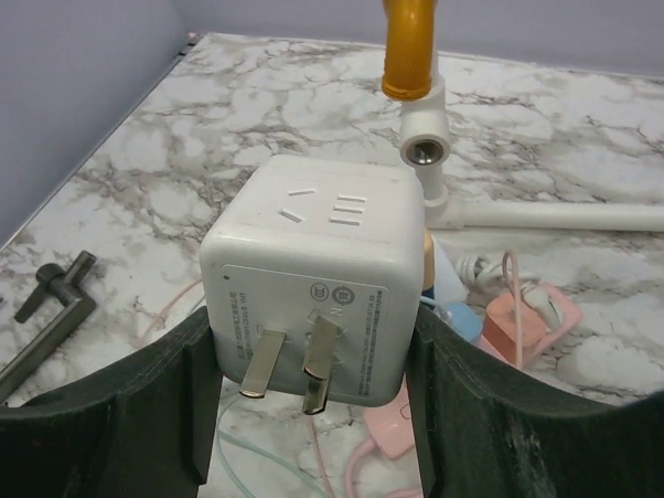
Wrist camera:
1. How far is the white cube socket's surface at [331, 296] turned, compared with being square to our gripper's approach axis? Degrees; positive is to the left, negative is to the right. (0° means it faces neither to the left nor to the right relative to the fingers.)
10
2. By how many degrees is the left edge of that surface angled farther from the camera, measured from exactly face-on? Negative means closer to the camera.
11
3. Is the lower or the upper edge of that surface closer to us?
The upper edge
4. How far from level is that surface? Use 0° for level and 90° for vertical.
62°
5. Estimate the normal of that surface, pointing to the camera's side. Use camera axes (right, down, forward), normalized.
x=-0.16, y=0.49, z=-0.86
